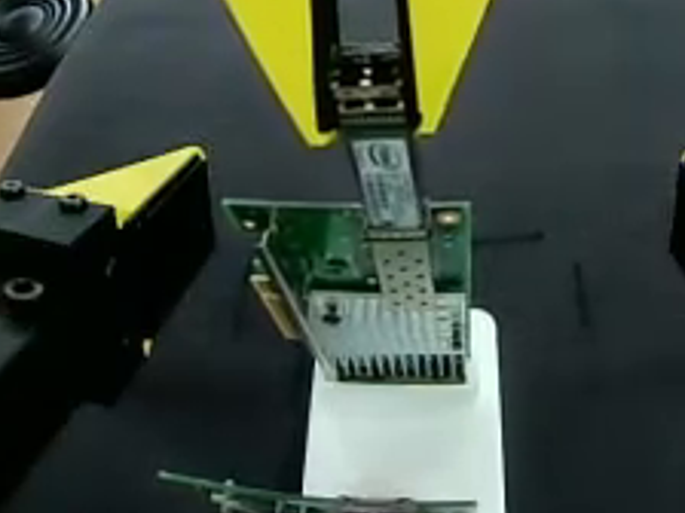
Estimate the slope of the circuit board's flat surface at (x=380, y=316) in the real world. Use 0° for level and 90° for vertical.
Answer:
90 deg
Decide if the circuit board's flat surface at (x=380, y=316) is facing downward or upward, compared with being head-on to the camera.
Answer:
down
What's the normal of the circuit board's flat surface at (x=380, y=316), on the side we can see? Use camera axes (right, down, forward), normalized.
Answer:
(-0.11, 0.88, -0.47)
